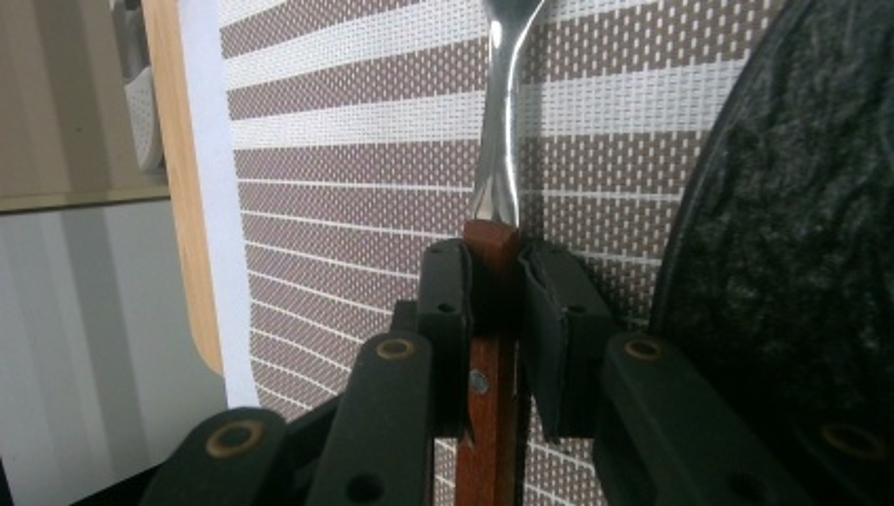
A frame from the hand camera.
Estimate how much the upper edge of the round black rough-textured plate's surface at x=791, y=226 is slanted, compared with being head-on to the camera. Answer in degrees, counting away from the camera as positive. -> -11
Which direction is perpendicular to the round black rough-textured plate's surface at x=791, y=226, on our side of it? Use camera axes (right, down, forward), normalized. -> (-0.40, 0.23, -0.89)
